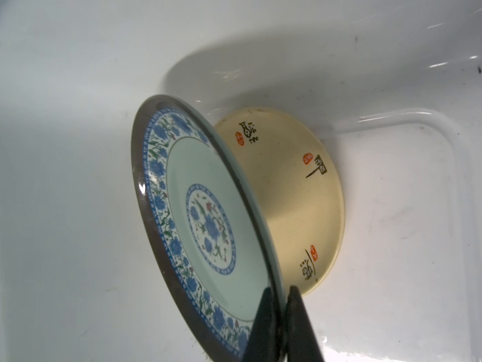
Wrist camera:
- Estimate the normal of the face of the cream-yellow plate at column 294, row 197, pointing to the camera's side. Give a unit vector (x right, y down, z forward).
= [-0.56, 0.19, -0.81]
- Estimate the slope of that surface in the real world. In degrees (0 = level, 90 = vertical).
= 5 degrees
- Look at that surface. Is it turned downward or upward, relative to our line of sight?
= downward
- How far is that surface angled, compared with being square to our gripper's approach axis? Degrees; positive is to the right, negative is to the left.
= -27
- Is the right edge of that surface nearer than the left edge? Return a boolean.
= true
